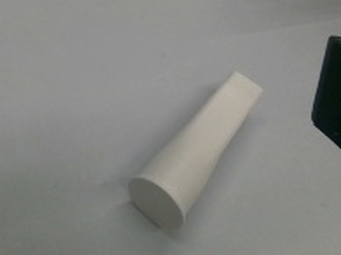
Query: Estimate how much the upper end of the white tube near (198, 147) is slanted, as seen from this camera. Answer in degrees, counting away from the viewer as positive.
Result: 41
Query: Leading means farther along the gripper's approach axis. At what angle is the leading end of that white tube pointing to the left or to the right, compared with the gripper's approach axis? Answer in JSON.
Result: {"direction": "right", "degrees": 40}
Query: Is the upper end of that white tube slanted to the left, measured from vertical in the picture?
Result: No.
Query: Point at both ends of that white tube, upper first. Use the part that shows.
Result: (248, 78) and (146, 217)
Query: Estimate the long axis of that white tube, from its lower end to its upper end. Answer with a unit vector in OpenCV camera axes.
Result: [0.51, -0.60, 0.62]
